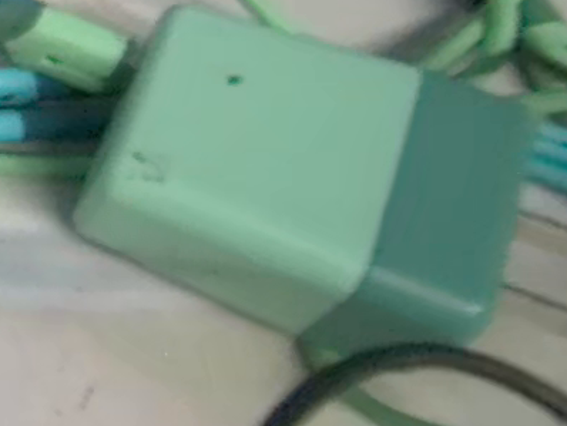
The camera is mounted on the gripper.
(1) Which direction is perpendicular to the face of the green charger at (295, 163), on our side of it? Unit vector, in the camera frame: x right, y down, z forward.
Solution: x=0.32, y=-0.41, z=-0.85
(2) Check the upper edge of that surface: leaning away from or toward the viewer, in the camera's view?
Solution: Away
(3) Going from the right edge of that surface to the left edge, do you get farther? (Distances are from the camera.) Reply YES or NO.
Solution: NO
